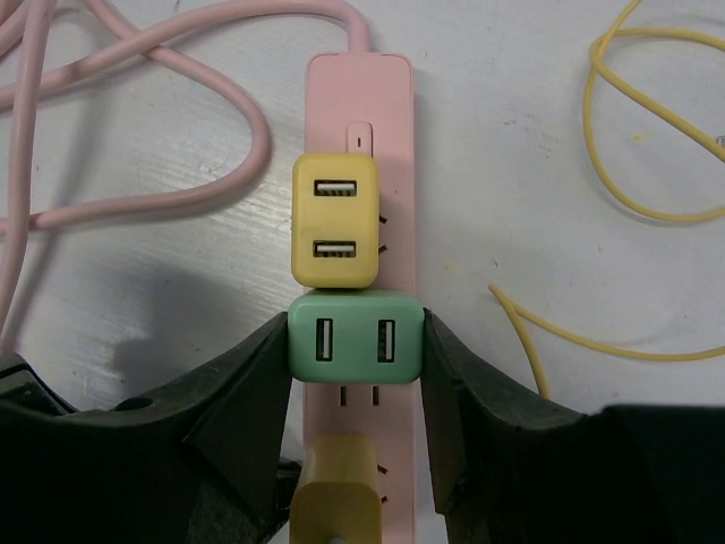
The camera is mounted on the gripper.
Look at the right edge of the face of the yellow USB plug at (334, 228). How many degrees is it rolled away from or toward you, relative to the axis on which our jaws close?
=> 1° away from me
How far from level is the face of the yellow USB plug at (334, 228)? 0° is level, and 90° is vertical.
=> 3°
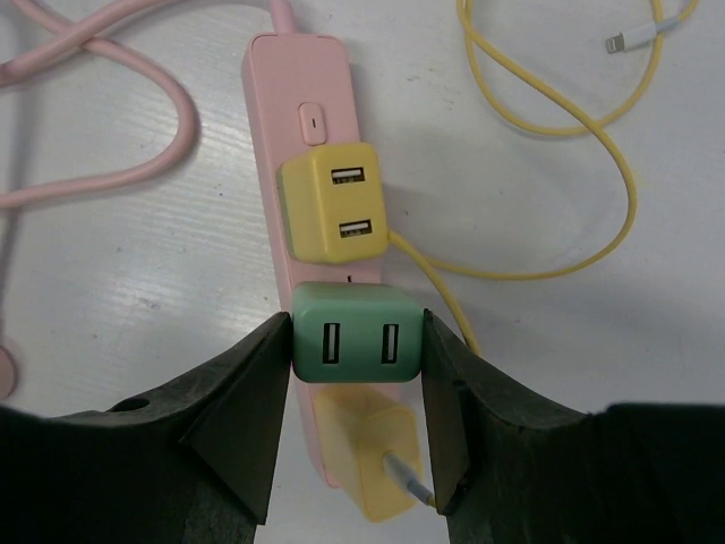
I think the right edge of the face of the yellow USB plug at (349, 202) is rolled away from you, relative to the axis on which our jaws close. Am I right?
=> yes
